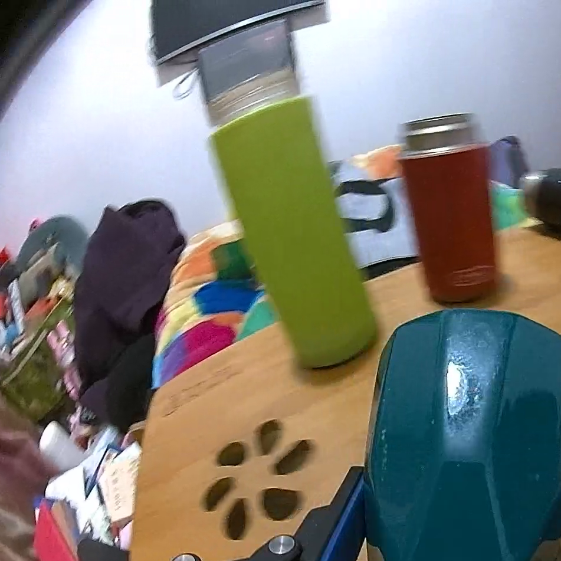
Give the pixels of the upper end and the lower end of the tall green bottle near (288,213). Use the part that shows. (251,66) and (344,360)
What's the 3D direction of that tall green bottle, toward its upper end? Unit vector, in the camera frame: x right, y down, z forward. (-0.39, -0.86, -0.33)
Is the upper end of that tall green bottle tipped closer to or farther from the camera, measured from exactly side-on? closer
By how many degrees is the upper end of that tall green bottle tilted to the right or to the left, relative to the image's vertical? 17 degrees left
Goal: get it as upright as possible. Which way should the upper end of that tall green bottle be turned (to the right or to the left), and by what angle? turn it 1 degree left
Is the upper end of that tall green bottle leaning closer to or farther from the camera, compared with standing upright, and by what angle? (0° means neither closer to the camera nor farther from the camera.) 1 degree farther
